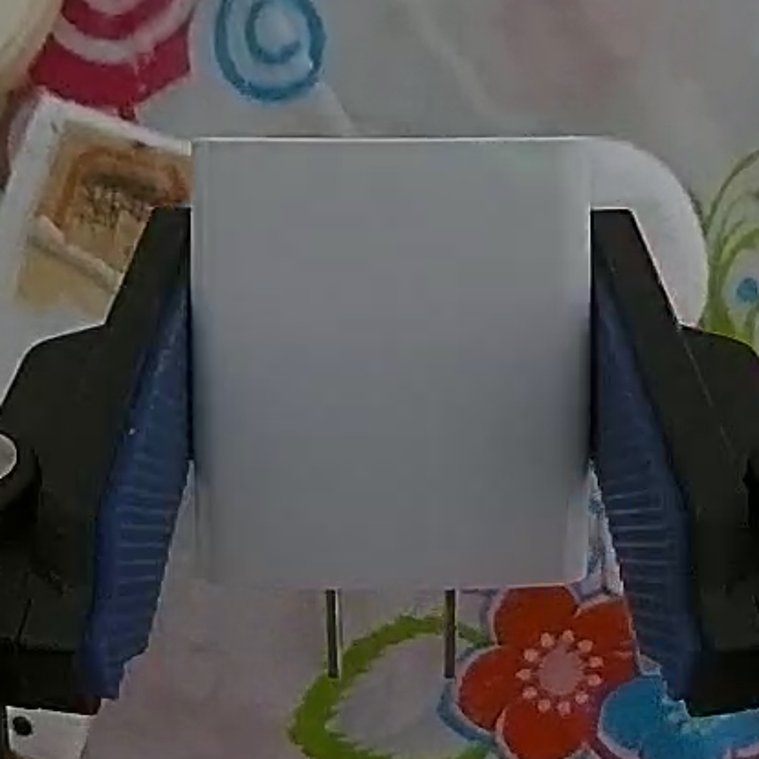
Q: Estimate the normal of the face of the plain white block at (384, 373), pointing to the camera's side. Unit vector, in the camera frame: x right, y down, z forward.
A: x=-0.02, y=0.19, z=-0.98
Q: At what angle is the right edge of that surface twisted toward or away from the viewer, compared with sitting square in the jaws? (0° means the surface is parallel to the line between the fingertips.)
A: Toward by 1°
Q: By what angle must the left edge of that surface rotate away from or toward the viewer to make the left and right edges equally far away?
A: Turn it toward the viewer by 1°
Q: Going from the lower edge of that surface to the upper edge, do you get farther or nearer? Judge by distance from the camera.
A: Nearer
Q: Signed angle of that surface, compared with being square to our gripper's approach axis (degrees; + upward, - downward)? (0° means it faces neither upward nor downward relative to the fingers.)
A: 25
